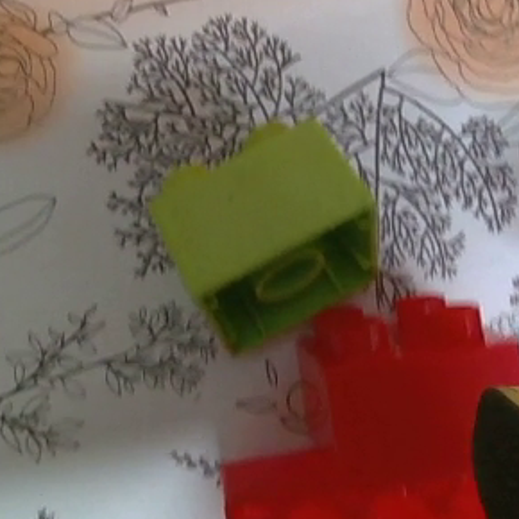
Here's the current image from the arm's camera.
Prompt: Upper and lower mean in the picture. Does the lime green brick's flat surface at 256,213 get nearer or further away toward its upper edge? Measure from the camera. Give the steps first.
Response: Normal (right, down, forward): (-0.26, -0.19, -0.95)
Result: further away

